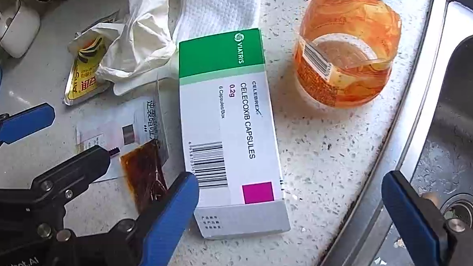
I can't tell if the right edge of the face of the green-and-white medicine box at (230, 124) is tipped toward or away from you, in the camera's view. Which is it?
Toward.

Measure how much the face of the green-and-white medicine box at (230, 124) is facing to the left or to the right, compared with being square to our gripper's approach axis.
1 degree right.

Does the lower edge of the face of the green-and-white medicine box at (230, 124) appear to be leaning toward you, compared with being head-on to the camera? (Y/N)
Y

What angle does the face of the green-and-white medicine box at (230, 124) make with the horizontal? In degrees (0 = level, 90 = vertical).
7 degrees.

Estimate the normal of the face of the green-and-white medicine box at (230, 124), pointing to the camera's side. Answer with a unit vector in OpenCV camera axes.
[-0.20, -0.12, -0.97]

